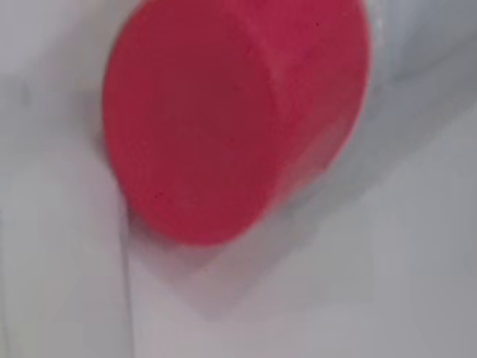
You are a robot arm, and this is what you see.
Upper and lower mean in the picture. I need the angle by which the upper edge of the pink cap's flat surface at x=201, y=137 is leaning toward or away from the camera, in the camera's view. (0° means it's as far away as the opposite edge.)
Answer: 11° toward the camera
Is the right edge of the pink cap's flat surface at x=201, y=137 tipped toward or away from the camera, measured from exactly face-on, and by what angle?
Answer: 21° toward the camera
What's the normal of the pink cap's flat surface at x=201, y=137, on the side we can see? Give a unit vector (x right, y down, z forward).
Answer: (-0.33, 0.20, -0.92)
